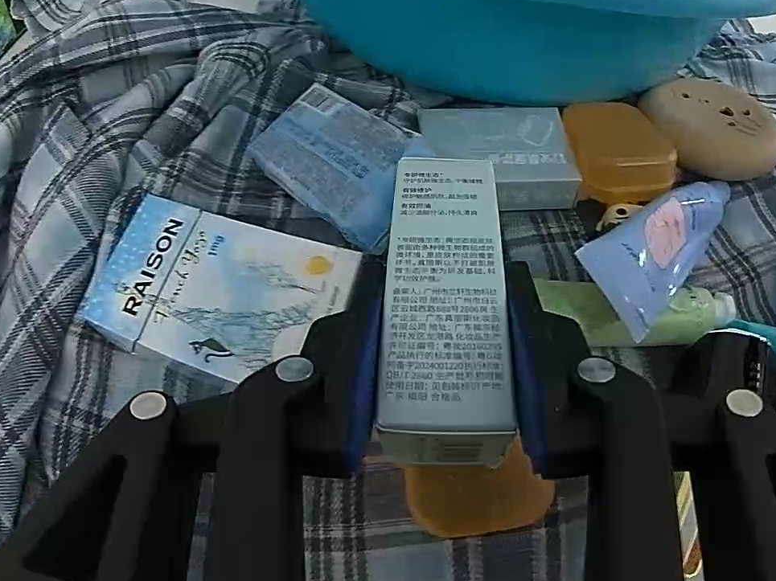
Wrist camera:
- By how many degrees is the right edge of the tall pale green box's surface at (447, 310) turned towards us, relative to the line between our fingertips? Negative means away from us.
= 1
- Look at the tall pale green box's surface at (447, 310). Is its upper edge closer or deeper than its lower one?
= deeper
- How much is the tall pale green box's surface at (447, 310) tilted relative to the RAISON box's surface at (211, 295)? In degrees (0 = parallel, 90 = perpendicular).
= 7 degrees
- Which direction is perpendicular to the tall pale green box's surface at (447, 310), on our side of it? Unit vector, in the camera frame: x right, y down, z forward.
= [-0.08, -0.48, -0.87]
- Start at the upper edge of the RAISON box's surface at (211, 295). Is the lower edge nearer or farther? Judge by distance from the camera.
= nearer
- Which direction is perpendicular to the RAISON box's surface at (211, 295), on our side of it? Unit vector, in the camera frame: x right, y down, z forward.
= [0.03, -0.44, -0.90]
